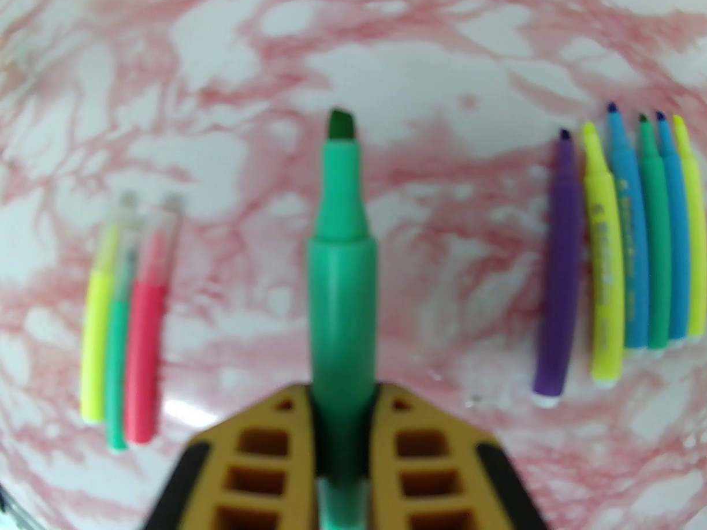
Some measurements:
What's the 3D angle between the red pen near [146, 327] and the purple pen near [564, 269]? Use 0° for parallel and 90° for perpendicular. 4°
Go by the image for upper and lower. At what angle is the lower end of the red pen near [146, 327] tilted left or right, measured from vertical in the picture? left by 7°
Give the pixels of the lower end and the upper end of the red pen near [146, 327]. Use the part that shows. [139, 444] and [166, 209]
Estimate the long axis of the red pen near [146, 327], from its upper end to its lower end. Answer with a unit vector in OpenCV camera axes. x=-0.18, y=0.98, z=-0.04
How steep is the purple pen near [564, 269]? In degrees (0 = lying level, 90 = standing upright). 1°
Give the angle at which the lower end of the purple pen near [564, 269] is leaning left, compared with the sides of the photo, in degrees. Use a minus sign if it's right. 4
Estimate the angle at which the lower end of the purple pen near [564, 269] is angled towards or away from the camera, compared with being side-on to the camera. towards by 2°
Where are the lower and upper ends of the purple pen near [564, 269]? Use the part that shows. [543, 407] and [564, 129]
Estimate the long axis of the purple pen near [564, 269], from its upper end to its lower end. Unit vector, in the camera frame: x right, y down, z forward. x=-0.11, y=0.99, z=-0.01
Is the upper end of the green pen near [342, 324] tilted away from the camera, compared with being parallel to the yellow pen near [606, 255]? no
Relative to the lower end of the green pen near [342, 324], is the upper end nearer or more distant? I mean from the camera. nearer
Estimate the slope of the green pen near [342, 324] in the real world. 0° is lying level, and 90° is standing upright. 13°
